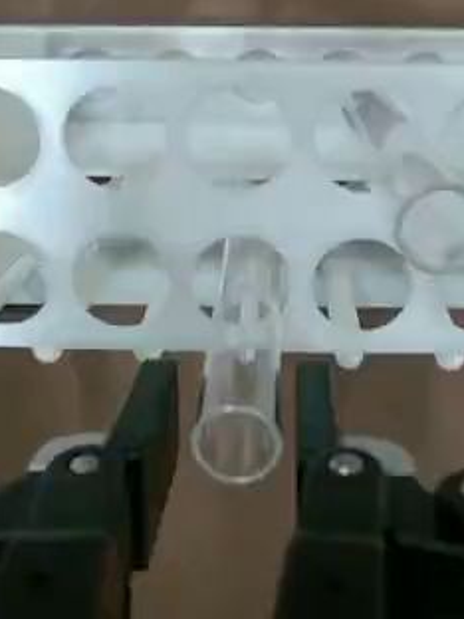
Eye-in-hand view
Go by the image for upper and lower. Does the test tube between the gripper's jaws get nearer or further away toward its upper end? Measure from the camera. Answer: Further away.
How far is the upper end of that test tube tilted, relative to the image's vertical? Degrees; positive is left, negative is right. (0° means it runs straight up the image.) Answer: -5
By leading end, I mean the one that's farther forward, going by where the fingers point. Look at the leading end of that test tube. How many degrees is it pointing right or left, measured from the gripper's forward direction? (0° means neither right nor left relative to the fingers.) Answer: 0°.
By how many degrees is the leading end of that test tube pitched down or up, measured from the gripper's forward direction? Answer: Up by 14°.
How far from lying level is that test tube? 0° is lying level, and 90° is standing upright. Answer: 82°.
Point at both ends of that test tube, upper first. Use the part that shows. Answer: (254,239) and (234,484)
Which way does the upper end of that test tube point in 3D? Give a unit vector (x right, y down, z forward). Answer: x=0.06, y=-0.54, z=0.84
